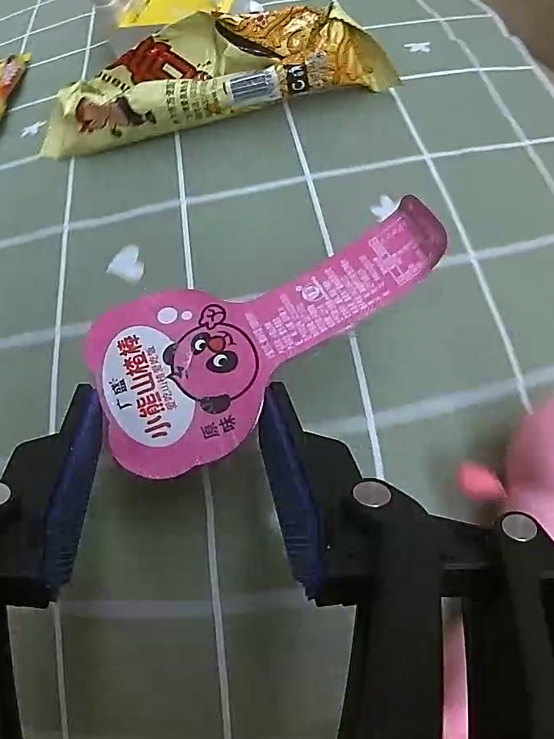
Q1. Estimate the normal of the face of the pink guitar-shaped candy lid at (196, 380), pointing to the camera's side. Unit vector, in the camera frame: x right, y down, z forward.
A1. (0.13, -0.24, -0.96)

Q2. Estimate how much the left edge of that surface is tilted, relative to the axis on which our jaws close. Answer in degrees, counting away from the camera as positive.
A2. 3

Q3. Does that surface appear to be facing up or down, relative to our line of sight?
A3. up

